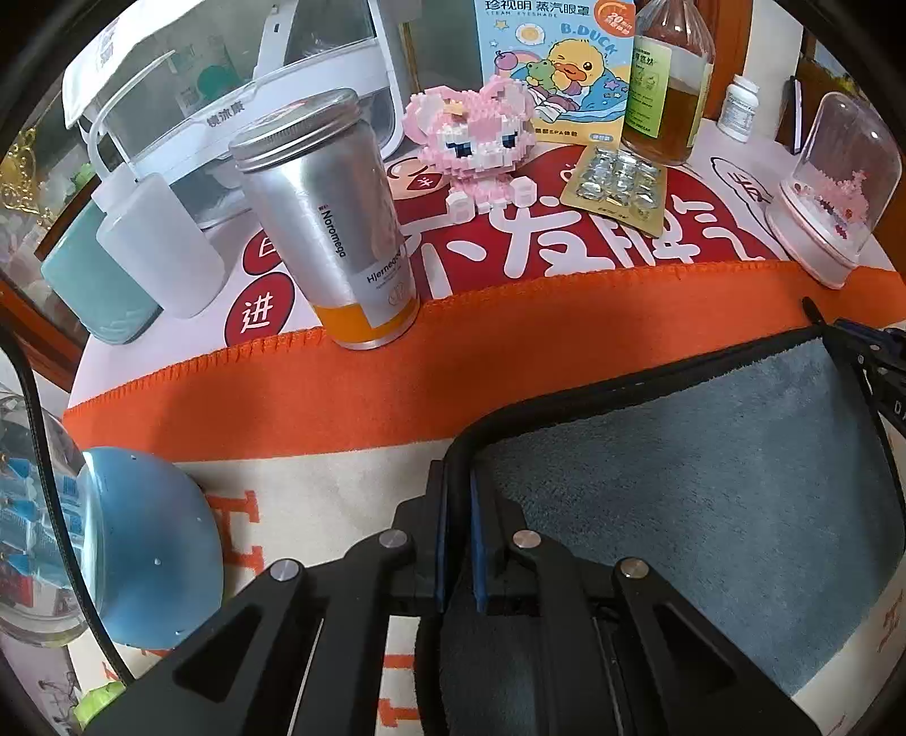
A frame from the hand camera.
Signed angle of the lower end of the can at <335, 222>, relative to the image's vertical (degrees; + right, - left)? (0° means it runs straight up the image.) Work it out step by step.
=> Ends: lower <380, 346>; upper <297, 101>
Result: 19
